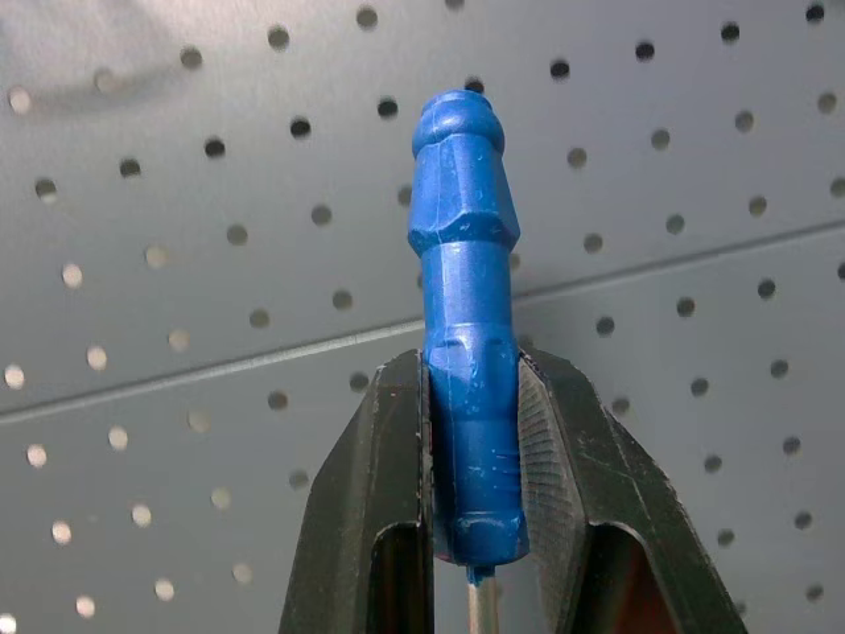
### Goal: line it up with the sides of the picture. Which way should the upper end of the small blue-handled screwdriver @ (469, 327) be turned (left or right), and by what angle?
turn it 3 deg right

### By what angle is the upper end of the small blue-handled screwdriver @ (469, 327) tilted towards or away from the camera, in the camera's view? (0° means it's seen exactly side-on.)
20 deg away from the camera

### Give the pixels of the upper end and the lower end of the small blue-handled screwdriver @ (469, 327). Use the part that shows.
(456, 90) and (481, 567)

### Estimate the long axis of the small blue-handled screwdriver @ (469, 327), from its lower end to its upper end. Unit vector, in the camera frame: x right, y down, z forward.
(-0.02, -0.95, 0.30)

